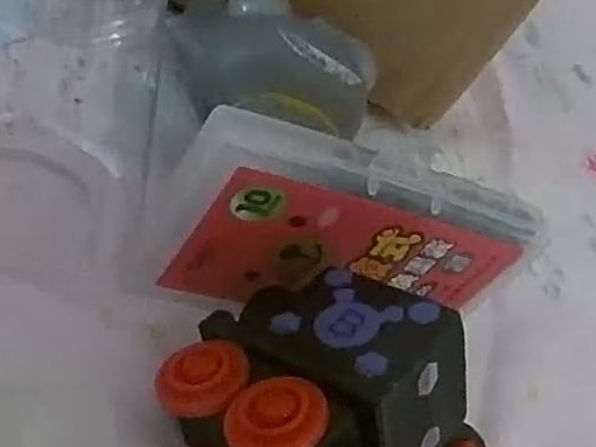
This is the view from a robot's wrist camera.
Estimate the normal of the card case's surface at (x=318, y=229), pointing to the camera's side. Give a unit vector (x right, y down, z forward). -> (0.14, 0.78, -0.61)
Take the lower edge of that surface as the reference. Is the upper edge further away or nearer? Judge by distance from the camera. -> Nearer.
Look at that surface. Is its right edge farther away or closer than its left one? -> Farther away.
